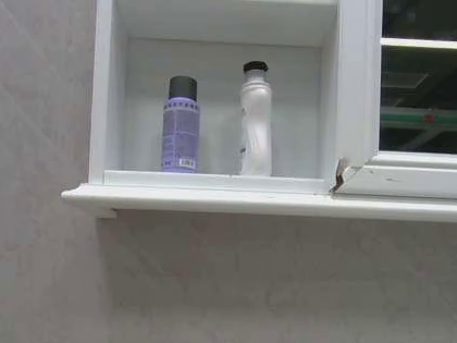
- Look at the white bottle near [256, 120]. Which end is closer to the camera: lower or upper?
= the lower end
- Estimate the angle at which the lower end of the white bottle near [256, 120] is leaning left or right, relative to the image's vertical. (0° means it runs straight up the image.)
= 0°
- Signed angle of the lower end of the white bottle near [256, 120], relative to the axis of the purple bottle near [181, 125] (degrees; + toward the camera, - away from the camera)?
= -1
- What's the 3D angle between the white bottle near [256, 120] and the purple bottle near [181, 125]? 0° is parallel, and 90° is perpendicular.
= 4°
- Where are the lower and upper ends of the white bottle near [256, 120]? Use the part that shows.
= [257, 176] and [256, 61]
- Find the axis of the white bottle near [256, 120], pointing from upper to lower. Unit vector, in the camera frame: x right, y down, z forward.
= x=0.00, y=0.96, z=-0.28
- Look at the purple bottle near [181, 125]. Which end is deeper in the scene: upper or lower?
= the upper end
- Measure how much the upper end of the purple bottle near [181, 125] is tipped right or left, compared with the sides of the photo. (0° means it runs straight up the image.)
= right by 4°
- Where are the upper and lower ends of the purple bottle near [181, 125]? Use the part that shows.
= [184, 76] and [177, 172]
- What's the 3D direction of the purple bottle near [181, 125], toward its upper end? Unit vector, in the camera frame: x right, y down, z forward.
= x=0.06, y=-0.95, z=0.30
